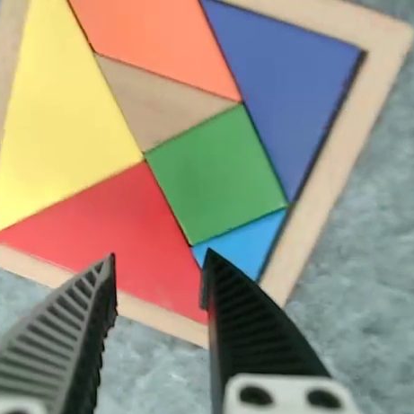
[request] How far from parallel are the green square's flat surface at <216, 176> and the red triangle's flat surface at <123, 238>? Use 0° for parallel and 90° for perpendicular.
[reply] 3°
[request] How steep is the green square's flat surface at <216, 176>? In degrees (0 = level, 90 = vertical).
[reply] 1°
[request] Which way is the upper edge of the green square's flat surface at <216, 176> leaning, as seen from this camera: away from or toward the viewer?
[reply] toward
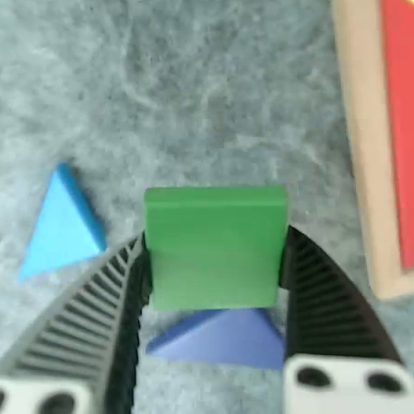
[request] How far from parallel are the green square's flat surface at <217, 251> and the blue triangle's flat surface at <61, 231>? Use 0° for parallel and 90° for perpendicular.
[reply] 3°
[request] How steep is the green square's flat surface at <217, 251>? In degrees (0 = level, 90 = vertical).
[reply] 1°
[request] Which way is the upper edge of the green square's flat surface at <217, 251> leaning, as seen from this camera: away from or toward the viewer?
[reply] toward
